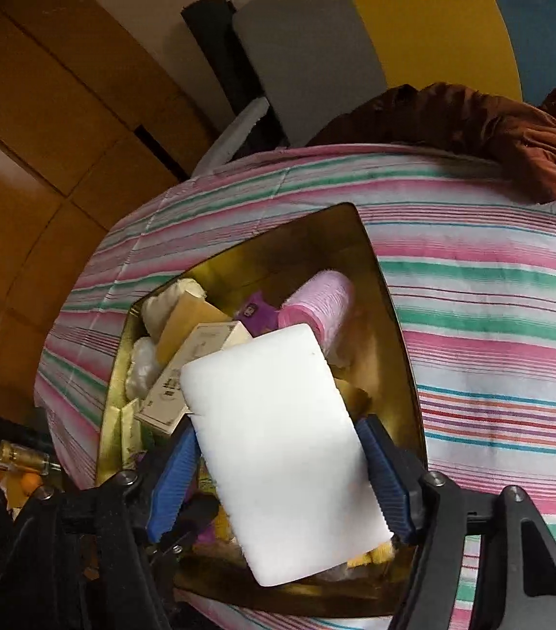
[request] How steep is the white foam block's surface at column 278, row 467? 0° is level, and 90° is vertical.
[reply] 31°
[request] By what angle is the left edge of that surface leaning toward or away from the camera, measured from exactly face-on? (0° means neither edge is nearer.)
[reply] toward by 2°
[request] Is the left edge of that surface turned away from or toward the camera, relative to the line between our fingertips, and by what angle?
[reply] toward by 2°
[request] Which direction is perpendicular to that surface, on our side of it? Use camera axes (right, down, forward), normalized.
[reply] (0.04, -0.42, -0.91)
